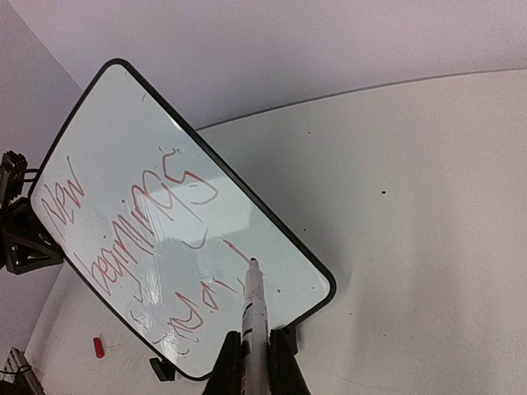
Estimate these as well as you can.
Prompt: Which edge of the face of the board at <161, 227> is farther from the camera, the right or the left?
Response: left

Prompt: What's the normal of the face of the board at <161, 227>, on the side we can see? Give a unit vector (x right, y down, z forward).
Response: (-0.10, 0.21, -0.97)

